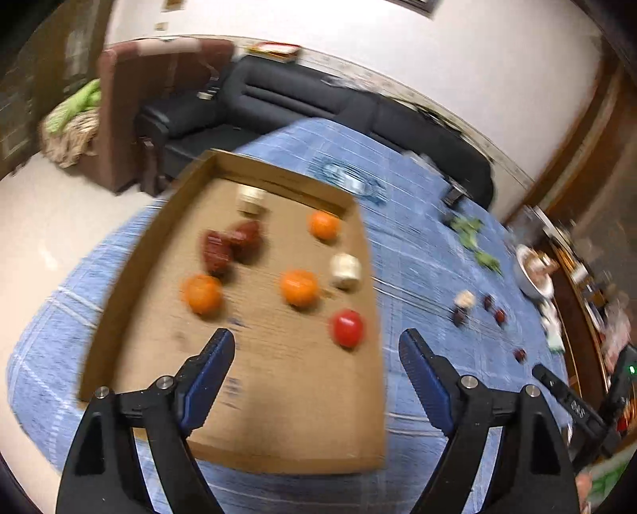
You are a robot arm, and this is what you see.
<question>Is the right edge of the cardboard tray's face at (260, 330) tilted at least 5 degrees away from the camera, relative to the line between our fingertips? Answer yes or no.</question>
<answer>yes</answer>
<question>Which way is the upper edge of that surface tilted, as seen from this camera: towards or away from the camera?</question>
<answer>away from the camera</answer>
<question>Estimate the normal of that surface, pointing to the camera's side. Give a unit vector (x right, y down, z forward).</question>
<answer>[0.38, -0.62, -0.69]</answer>
